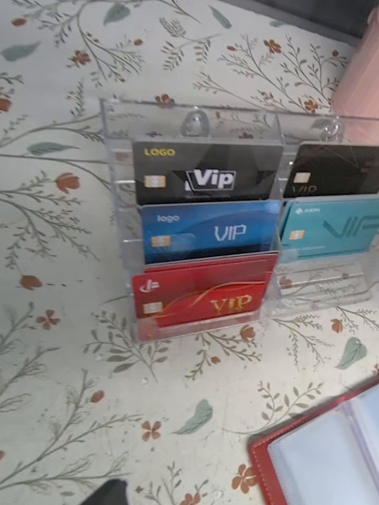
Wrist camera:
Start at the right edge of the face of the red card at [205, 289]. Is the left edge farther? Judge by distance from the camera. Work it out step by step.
Normal (right, down, forward): [0.20, 0.61, -0.76]
Result: no

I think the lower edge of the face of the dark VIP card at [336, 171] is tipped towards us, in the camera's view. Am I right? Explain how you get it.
Normal (right, down, forward): [0.19, 0.77, -0.61]
Result: no

